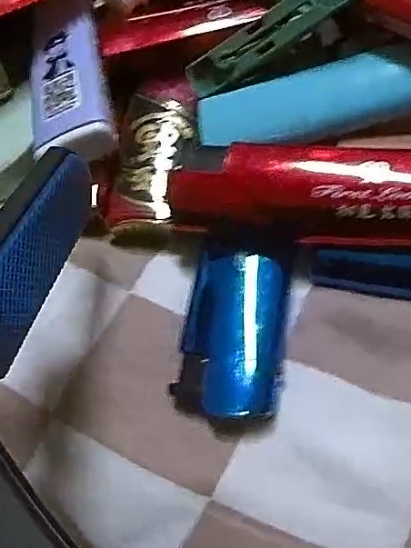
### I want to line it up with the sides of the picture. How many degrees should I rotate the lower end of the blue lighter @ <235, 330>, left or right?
turn it right by 9 degrees

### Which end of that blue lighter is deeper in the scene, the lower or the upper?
upper

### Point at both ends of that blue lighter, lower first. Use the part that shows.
<220, 427> and <251, 231>

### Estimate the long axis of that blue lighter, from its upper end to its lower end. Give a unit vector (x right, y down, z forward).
x=-0.19, y=0.92, z=-0.34

